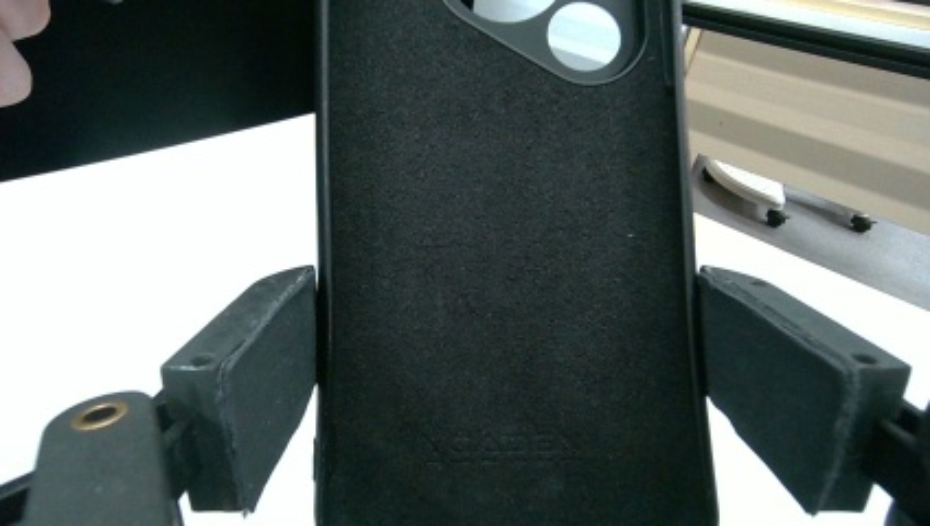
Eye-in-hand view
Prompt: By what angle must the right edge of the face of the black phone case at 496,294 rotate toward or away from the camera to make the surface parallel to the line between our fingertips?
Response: turn it 2° toward the camera

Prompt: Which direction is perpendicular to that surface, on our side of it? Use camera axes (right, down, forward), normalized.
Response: (0.05, -0.17, -0.98)

